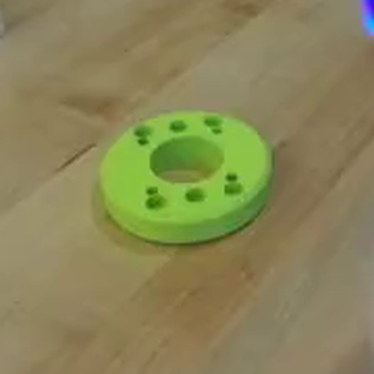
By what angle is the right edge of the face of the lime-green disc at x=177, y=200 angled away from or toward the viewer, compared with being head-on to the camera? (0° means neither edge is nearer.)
toward the viewer by 7 degrees
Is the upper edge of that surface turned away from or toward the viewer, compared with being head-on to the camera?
away from the viewer
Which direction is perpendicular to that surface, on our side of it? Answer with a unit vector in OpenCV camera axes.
[-0.08, -0.72, -0.69]
